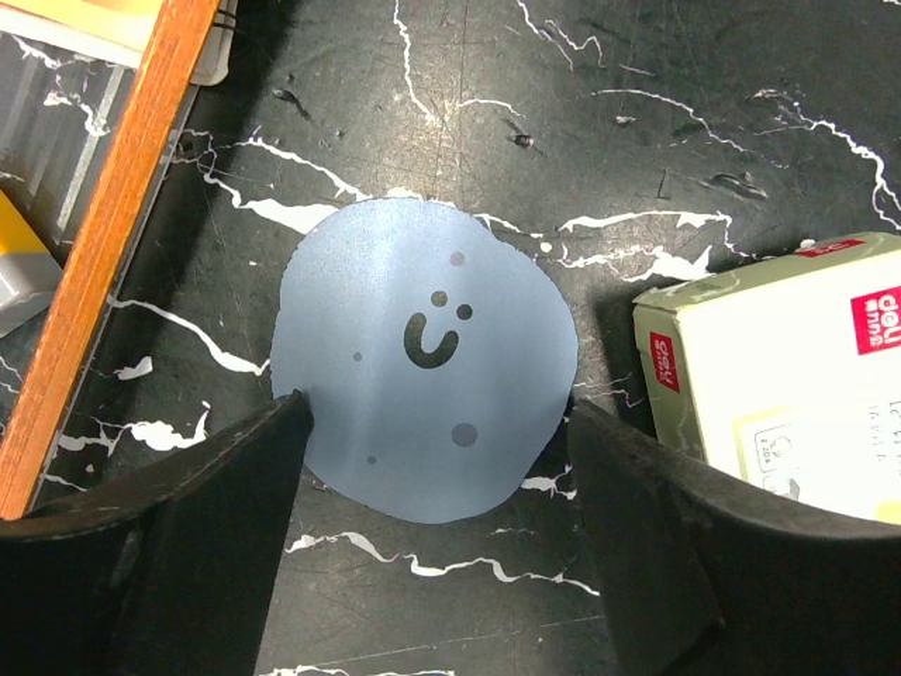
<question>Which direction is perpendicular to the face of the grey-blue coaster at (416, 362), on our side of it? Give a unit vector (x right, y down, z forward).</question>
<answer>(-0.01, 0.15, -0.99)</answer>
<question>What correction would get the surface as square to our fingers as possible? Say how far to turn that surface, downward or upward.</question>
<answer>turn it down by 41°</answer>
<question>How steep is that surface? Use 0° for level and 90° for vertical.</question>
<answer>0°</answer>
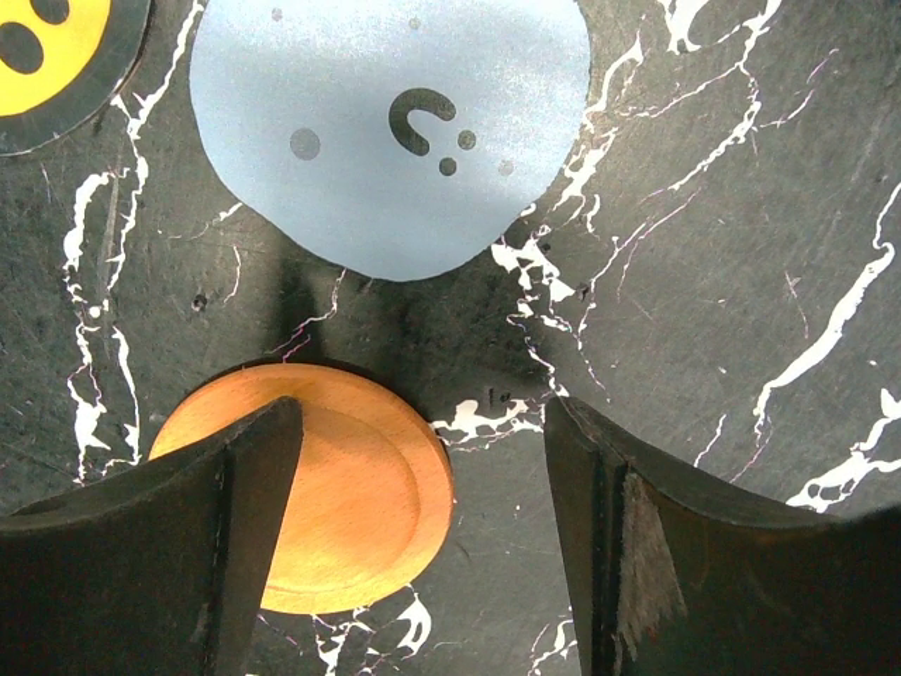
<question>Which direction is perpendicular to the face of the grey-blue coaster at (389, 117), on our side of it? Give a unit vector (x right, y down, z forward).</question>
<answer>(0.06, 0.39, -0.92)</answer>
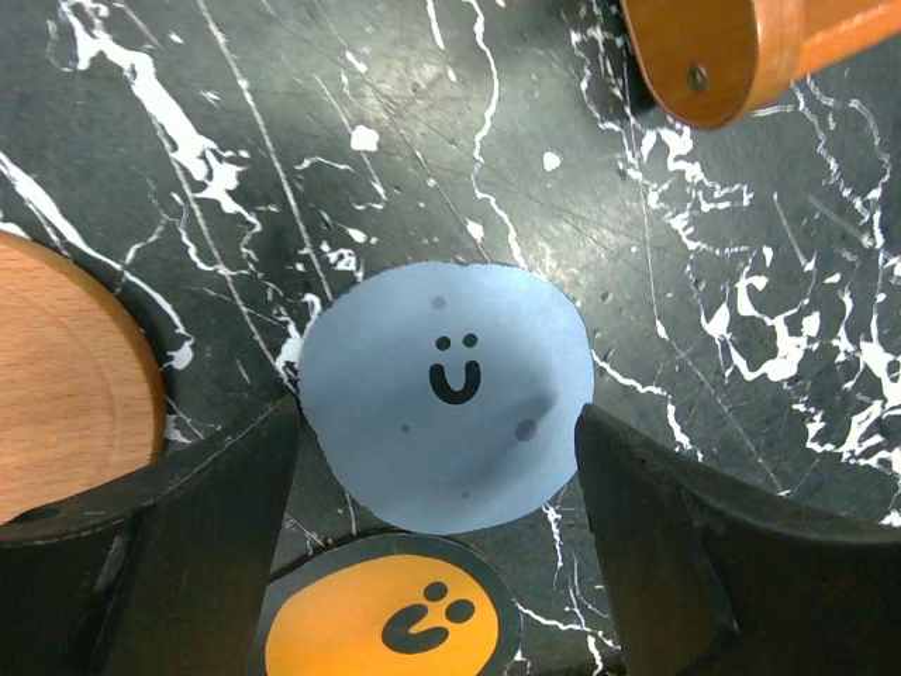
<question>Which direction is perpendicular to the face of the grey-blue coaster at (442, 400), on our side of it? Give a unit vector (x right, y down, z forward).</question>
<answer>(0.21, 0.29, -0.93)</answer>
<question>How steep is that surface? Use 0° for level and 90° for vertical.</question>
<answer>1°</answer>
